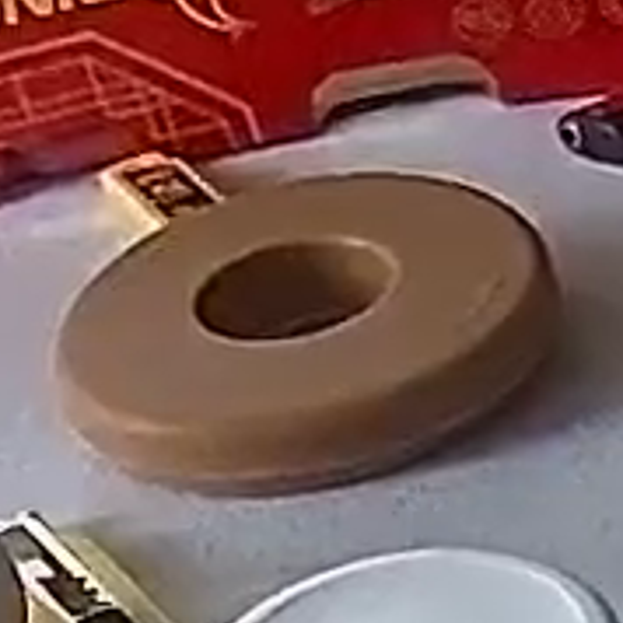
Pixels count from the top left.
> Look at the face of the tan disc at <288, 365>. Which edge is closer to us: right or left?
the right edge
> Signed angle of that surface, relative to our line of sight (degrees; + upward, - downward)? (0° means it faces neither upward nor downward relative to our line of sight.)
56
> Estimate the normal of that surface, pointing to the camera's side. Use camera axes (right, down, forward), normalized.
x=-0.21, y=-0.82, z=-0.53
